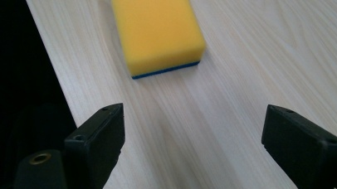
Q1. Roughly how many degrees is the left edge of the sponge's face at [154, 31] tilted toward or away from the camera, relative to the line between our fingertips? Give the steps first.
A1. Normal (right, down, forward): [0.03, -0.27, -0.96]
Line between the fingertips: [1.00, 0.00, -0.03]
Result: Toward the camera by 4°

